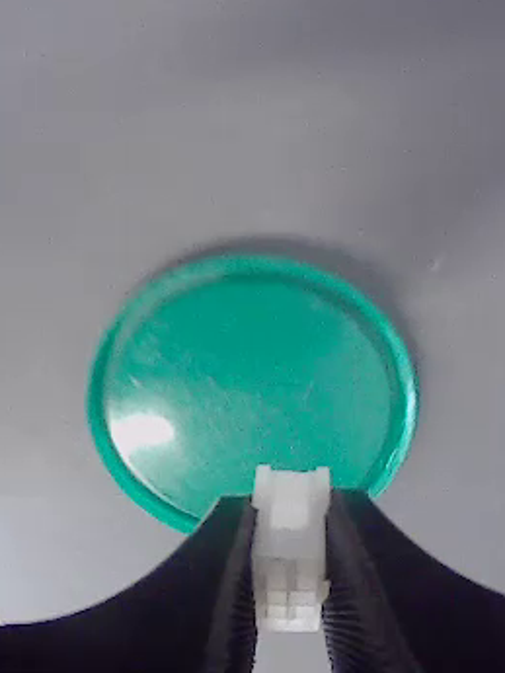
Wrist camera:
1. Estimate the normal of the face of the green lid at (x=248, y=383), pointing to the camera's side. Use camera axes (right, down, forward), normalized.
(0.03, 0.23, -0.97)
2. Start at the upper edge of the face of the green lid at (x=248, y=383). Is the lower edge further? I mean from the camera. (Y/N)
Y
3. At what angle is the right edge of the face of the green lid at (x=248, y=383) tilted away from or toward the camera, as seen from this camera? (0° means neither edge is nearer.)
1 deg away from the camera
